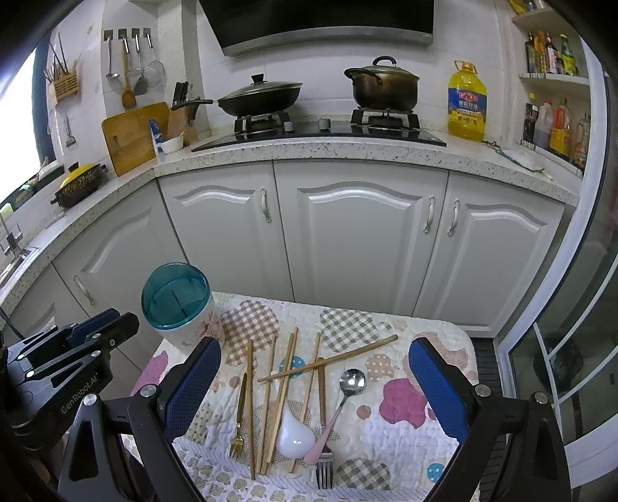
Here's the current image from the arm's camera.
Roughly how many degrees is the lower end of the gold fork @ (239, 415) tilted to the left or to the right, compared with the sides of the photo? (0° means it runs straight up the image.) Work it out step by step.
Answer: Ends: lower (235, 458); upper (245, 372)
Result: to the left by 7°
